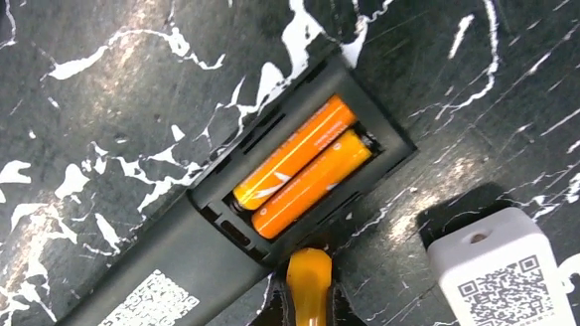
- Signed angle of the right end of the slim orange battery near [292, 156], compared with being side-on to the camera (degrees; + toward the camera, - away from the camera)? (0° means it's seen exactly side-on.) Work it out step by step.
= Ends: right [347, 106]; left [239, 205]
Axis, left to right (right, down, forward): (0.72, -0.65, -0.26)
Result: 15
